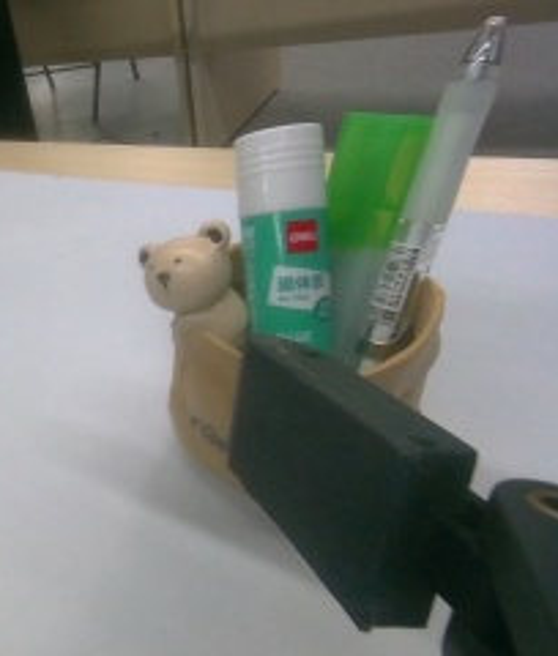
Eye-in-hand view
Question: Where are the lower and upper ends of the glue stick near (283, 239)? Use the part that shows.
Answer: (289, 349) and (277, 125)

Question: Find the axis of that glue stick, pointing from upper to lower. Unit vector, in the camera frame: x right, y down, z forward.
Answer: x=0.05, y=0.99, z=0.13

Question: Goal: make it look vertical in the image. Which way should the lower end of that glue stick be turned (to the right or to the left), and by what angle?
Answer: Turn it left by 3 deg

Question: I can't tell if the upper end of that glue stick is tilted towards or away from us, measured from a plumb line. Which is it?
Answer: Away

